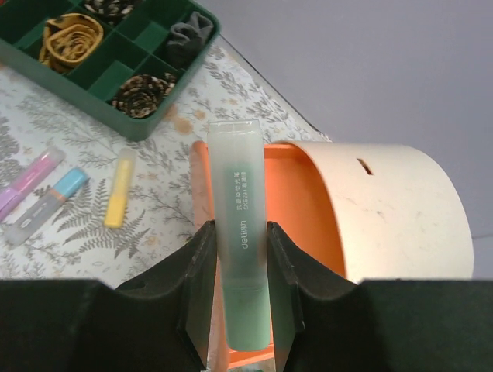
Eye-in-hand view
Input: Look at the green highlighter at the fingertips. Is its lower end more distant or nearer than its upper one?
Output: More distant.
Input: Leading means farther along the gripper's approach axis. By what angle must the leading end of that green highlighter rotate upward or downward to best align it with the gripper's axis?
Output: Turn it 50 degrees downward.
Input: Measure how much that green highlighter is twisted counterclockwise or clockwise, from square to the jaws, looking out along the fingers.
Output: 5 degrees counterclockwise.
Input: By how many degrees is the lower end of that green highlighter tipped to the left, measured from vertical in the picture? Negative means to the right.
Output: -4
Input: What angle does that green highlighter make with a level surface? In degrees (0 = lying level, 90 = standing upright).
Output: 24 degrees.
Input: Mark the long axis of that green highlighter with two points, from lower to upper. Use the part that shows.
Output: (250, 350) and (233, 120)
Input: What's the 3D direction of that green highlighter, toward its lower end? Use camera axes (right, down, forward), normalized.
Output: (0.07, 0.98, 0.17)
